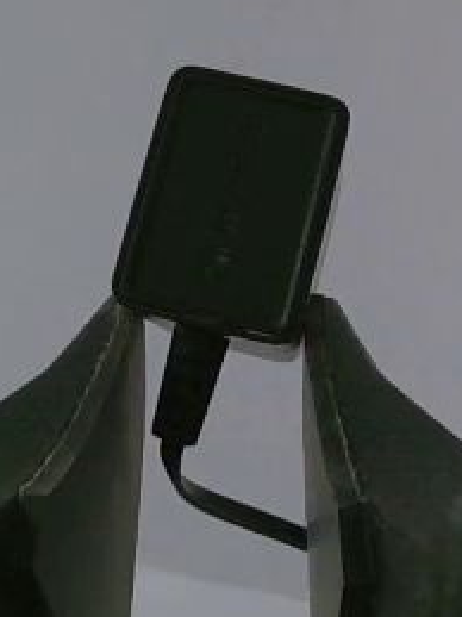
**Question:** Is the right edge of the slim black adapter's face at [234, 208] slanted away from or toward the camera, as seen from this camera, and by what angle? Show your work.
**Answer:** Normal (right, down, forward): (-0.03, -0.17, -0.98)
Result: 2° toward the camera

